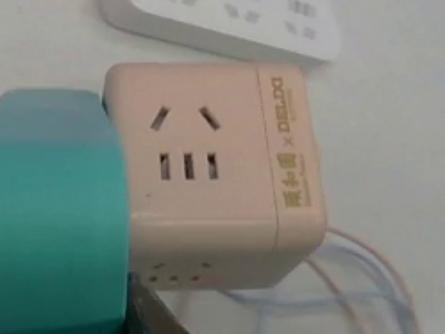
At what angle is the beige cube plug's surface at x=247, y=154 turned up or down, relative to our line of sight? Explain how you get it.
Normal (right, down, forward): x=0.28, y=-0.39, z=-0.88
Result: 25° up

